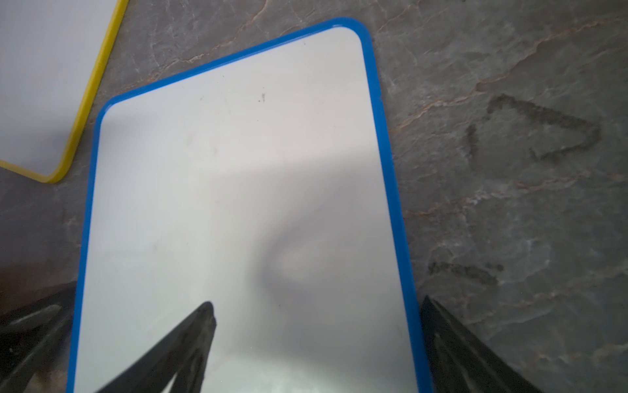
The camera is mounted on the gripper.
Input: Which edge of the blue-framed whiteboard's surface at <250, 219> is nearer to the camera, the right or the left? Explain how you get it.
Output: Normal (right, down, forward): (-0.28, -0.16, -0.95)
Result: right
